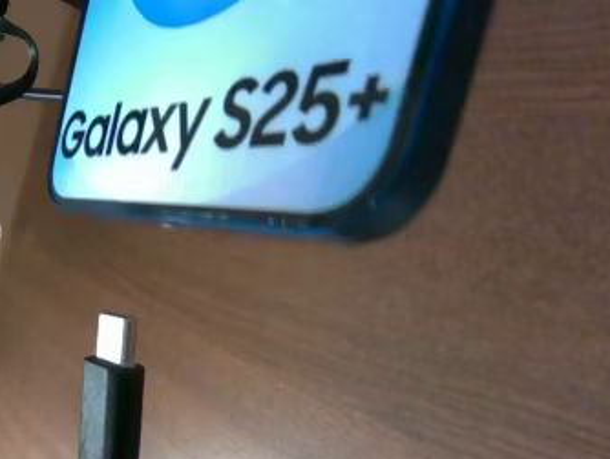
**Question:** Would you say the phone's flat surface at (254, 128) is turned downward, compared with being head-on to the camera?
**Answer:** No.

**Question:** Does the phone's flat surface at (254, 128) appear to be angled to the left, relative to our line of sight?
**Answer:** Yes.

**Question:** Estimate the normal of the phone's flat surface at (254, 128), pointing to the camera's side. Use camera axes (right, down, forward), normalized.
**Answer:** x=-0.59, y=-0.26, z=-0.76

